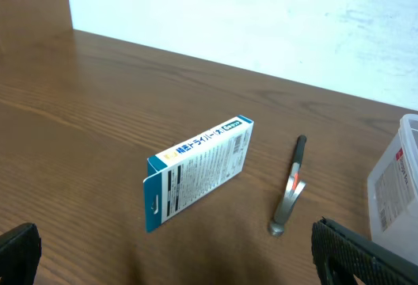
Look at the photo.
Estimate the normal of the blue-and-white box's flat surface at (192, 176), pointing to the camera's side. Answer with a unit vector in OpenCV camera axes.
[0.70, 0.49, -0.52]
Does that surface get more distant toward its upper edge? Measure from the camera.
No
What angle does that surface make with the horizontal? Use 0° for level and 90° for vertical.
86°
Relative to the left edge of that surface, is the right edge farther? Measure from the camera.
Yes
